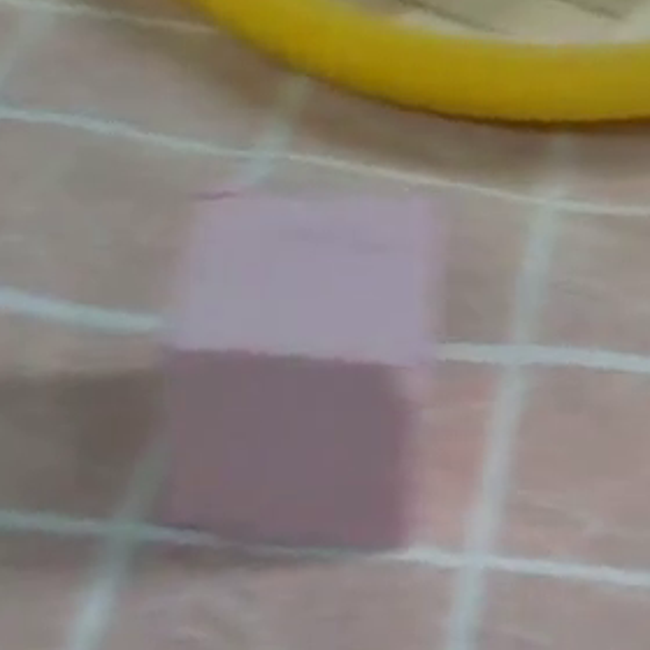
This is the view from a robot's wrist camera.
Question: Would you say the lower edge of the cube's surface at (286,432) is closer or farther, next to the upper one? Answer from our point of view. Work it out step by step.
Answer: Normal (right, down, forward): (-0.13, 0.64, -0.76)
Result: Farther.

